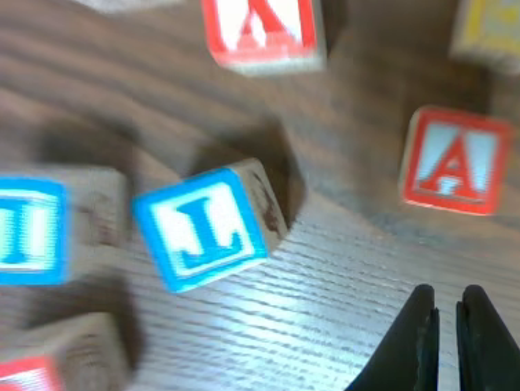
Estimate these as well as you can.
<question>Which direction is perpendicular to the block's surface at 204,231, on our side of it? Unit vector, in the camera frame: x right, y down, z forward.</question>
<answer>[-0.23, 0.15, -0.96]</answer>
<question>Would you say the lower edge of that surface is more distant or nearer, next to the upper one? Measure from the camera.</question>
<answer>More distant</answer>
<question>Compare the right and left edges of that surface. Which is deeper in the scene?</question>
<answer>Left</answer>
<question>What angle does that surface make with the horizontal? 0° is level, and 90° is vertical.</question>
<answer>1 degree</answer>
